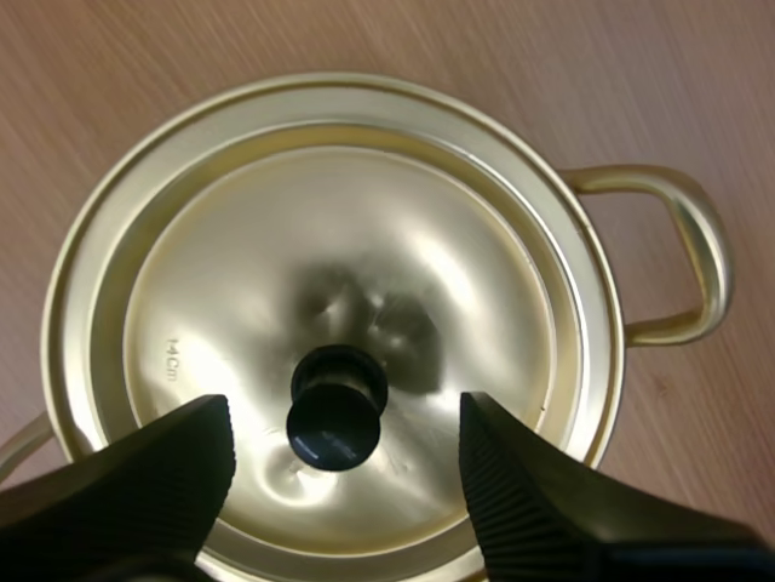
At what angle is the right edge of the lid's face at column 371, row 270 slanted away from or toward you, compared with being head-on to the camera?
3 deg toward
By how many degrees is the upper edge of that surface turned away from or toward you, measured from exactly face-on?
7 deg toward
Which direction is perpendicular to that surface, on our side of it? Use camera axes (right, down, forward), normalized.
(-0.02, 0.17, -0.99)
